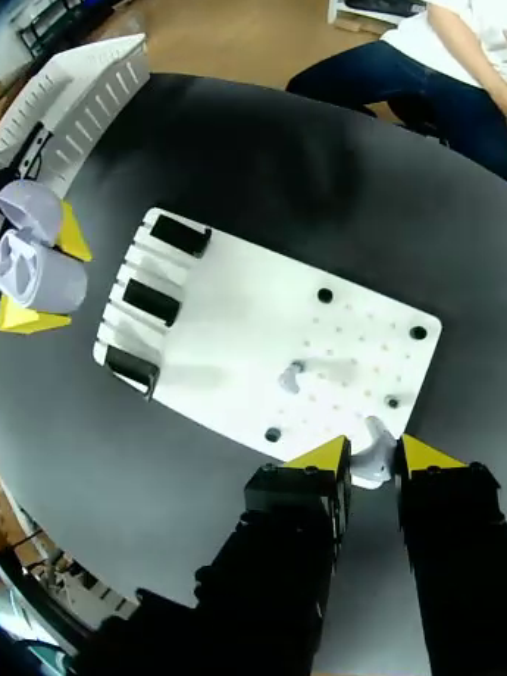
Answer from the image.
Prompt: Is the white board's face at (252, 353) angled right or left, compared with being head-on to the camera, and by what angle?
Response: 13 degrees left.

